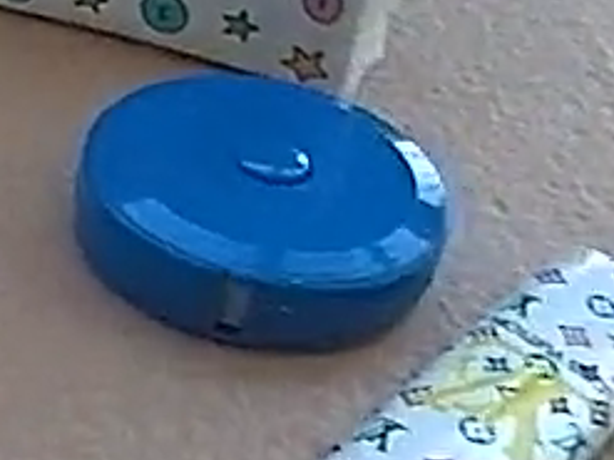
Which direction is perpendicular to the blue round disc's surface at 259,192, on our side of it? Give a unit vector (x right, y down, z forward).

(0.21, -0.75, -0.62)

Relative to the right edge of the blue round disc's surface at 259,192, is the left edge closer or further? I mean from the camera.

Closer.

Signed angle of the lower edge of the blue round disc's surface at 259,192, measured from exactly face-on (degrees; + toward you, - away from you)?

52

